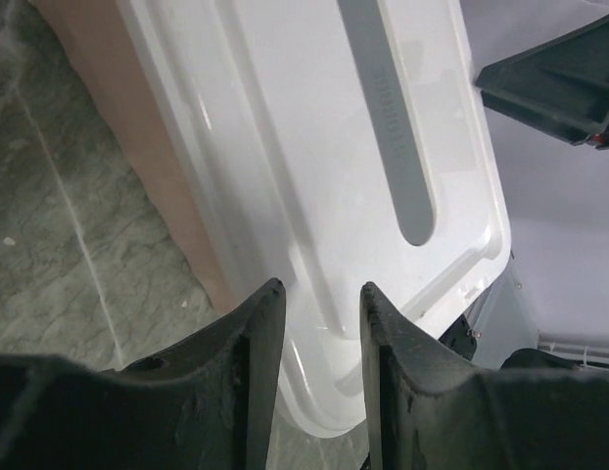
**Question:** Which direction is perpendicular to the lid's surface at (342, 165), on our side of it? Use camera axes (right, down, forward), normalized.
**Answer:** x=0.63, y=-0.03, z=-0.77

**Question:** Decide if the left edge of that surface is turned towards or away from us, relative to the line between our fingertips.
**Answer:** towards

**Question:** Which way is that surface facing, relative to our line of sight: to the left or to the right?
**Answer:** right

